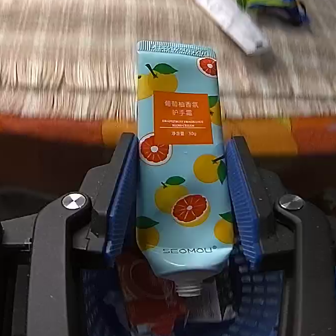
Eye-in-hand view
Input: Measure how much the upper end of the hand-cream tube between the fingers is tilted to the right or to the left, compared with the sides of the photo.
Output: 3 deg left
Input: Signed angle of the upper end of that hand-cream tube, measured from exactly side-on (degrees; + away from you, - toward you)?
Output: 18
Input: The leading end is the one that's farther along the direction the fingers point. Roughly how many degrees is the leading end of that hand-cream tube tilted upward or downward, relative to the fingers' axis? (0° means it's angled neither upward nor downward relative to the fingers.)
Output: 41 deg up
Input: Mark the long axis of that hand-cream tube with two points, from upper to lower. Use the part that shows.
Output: (177, 39) and (189, 296)
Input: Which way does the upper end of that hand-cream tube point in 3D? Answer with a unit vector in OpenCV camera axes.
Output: x=-0.03, y=-0.96, z=0.26
